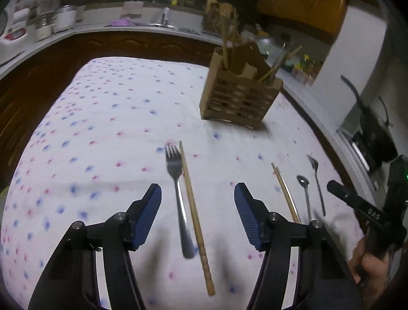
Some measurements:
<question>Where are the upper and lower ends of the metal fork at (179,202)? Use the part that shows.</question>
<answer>(172,145) and (189,258)</answer>
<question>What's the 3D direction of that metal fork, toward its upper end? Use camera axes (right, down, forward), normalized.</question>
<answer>(-0.21, -0.79, 0.57)</answer>
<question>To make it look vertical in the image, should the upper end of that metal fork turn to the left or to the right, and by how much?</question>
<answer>turn it to the right by 9°</answer>
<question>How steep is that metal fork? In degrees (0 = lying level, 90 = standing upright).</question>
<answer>0°</answer>
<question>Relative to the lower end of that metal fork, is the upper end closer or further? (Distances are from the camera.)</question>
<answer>further</answer>
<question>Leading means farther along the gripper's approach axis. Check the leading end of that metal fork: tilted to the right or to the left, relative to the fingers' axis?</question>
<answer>to the left</answer>
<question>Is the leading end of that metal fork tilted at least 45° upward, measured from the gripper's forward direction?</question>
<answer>no</answer>
